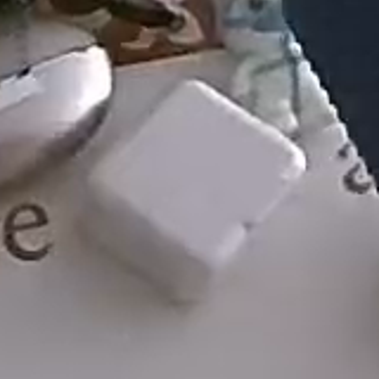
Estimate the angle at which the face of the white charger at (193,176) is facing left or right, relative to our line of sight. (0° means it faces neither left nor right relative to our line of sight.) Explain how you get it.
Normal (right, down, forward): [0.12, -0.44, -0.89]
Result: right by 8°
